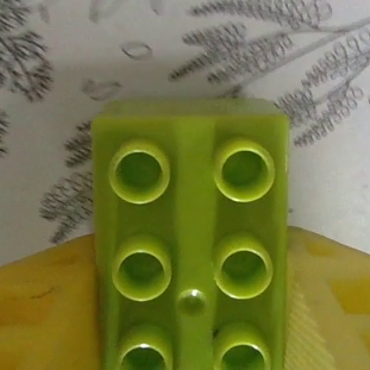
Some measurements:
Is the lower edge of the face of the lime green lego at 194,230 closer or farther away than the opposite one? Farther away
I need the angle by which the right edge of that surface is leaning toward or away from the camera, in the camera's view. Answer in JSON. {"direction": "away", "degrees": 3}
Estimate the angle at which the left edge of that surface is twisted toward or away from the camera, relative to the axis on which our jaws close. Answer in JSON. {"direction": "toward", "degrees": 2}
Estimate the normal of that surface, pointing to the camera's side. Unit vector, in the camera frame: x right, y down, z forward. x=0.03, y=0.30, z=-0.95
